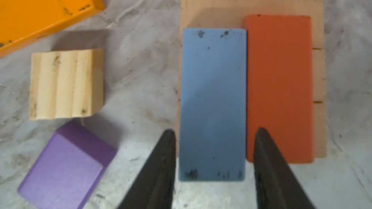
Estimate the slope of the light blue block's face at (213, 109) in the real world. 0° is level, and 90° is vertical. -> 1°
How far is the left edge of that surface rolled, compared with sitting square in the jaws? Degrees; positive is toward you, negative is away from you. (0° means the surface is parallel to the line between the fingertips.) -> 2
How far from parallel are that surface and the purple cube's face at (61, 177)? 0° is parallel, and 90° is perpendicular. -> 1°
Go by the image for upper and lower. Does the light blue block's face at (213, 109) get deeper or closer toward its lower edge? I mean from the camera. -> Deeper
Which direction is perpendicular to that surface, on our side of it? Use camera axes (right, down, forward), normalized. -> x=-0.07, y=0.24, z=-0.97
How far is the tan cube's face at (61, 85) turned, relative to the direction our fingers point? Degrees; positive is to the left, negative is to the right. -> -2
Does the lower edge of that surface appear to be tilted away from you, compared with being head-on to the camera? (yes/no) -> Yes
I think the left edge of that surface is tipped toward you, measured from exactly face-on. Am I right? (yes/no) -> No
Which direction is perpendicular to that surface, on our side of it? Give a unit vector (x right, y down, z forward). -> x=-0.08, y=0.25, z=-0.96
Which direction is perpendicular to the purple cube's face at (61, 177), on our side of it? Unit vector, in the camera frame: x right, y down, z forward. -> x=-0.10, y=0.25, z=-0.96
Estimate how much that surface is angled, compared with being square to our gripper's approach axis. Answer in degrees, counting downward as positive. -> -33
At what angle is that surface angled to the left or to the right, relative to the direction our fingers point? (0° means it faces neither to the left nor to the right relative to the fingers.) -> 1° to the right
